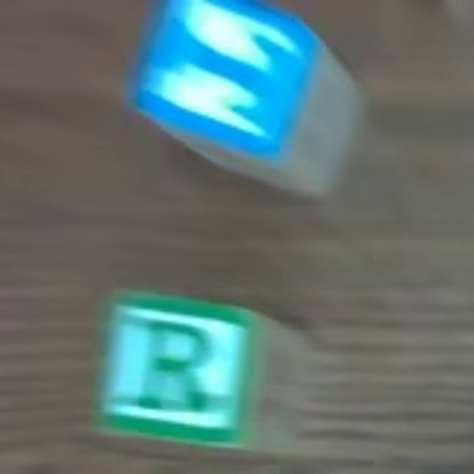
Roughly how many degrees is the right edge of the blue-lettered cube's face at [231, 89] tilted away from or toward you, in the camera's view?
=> 24° toward me
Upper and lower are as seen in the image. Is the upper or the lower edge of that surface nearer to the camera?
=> the lower edge
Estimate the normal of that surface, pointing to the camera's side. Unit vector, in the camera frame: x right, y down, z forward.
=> [-0.39, -0.21, -0.90]
